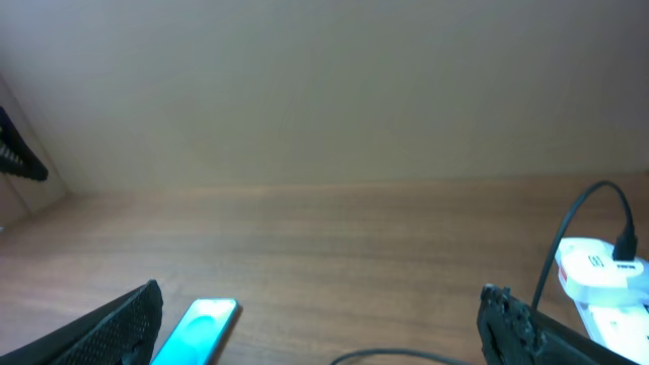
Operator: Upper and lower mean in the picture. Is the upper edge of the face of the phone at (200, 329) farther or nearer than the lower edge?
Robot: Farther
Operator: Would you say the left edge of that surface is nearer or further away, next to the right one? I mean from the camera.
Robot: Further away
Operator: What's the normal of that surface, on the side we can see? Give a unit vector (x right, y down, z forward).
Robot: (-0.22, -0.87, -0.45)
